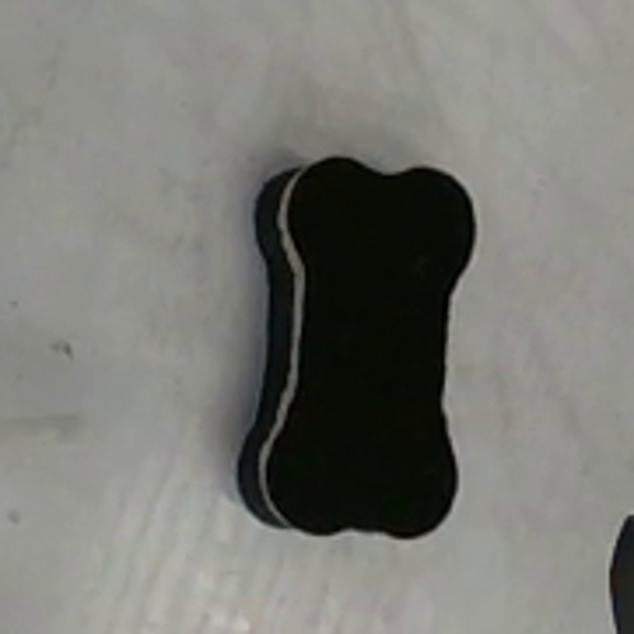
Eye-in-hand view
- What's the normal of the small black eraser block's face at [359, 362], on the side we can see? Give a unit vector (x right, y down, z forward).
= x=0.36, y=-0.05, z=-0.93
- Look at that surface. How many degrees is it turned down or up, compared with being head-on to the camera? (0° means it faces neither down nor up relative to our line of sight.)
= 1 degree up
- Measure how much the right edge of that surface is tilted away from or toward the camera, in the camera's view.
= 23 degrees away
